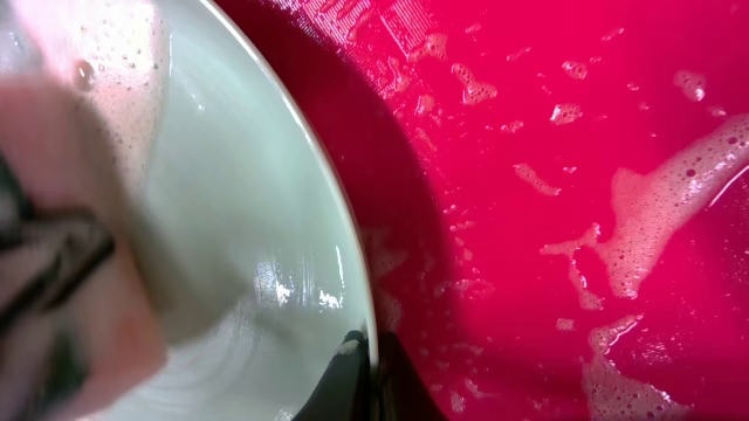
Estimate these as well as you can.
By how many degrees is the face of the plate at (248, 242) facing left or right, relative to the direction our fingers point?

16 degrees left.

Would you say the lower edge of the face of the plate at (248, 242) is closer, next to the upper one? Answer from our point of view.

No.

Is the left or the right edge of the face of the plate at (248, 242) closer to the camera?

Right.

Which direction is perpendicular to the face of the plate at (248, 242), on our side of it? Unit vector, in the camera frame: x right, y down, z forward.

x=-0.28, y=0.21, z=-0.94

